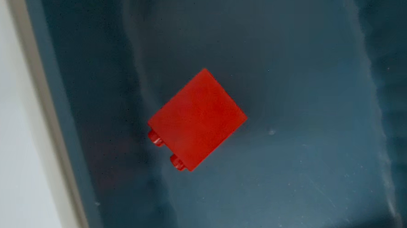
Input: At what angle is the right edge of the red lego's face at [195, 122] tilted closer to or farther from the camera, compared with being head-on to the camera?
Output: closer by 7°
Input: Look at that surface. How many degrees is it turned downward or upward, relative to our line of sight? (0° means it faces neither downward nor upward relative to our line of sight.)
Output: down by 2°
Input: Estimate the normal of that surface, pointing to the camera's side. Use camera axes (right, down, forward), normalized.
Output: (-0.10, 0.00, -0.99)
